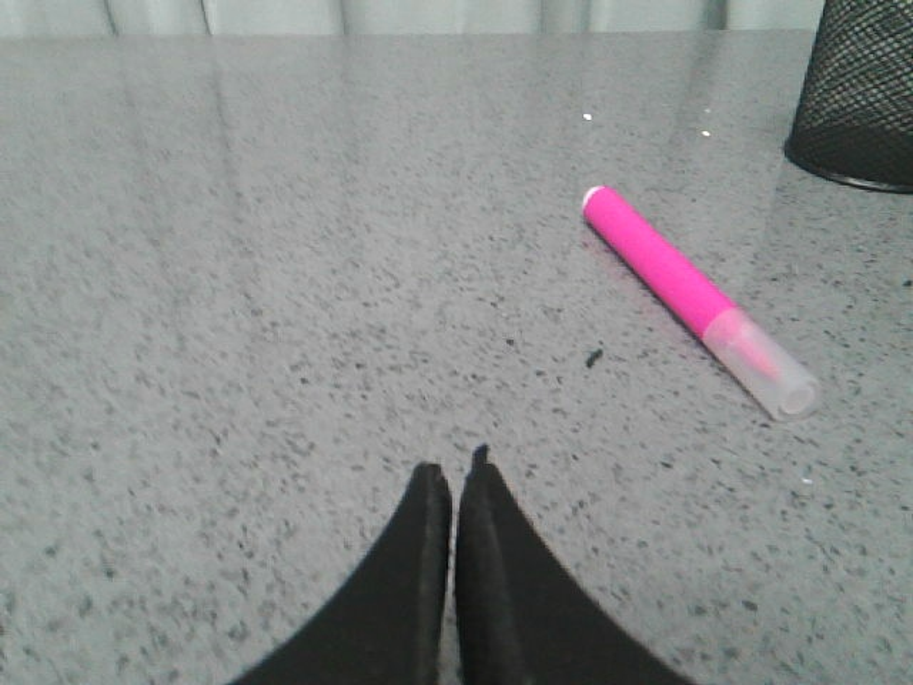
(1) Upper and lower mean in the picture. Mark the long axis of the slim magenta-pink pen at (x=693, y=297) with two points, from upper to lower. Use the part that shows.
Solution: (x=588, y=192) and (x=809, y=413)
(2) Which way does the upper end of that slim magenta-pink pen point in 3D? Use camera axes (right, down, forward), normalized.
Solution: [-0.28, -0.60, 0.75]
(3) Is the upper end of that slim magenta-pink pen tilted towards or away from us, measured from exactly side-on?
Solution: away
